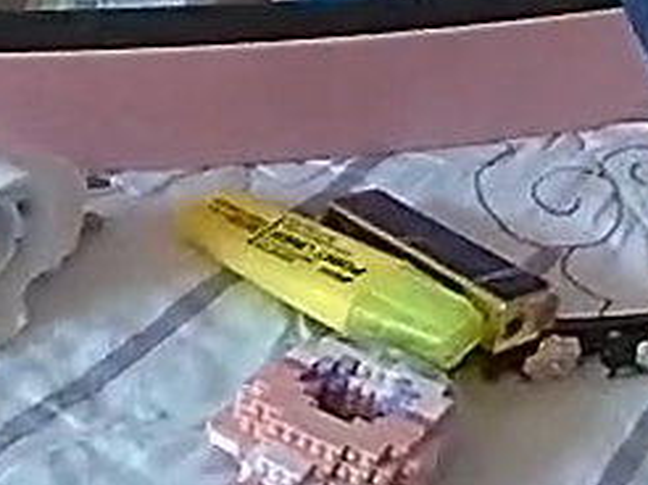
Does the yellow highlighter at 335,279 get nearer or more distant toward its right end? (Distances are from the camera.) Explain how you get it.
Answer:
Ends: right 488,350; left 184,203
Axis, left to right (right, down, forward): [0.70, 0.36, -0.61]
Result: nearer
